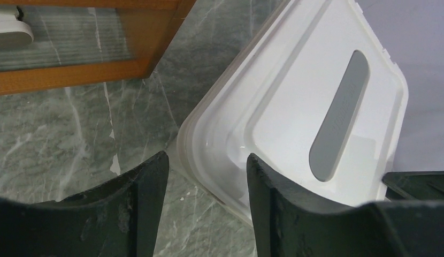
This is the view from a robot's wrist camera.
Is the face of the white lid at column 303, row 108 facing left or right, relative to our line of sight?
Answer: Right.
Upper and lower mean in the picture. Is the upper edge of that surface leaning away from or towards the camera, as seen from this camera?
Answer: Away.
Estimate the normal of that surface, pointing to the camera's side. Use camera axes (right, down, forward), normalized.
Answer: x=0.52, y=-0.13, z=-0.84
